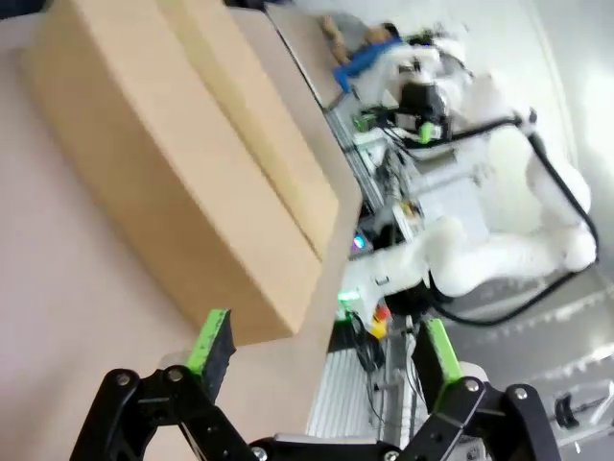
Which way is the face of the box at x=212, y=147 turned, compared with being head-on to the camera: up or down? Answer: Up.
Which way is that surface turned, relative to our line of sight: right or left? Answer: Right.
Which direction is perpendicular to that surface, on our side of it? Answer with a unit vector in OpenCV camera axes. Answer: [0.84, -0.31, -0.43]
